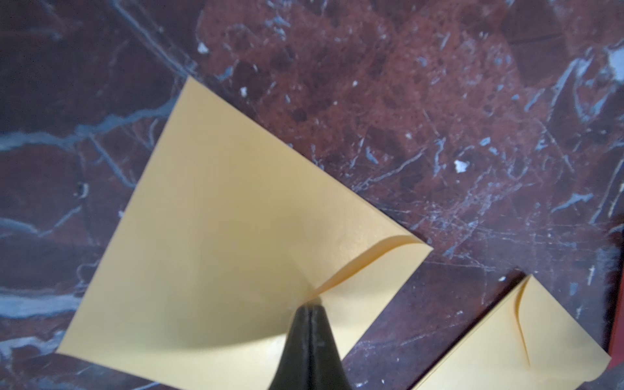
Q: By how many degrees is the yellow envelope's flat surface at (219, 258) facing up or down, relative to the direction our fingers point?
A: 10 degrees up
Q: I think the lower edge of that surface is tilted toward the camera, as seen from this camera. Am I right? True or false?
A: False
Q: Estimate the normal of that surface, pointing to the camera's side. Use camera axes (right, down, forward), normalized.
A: [0.15, 0.29, -0.95]
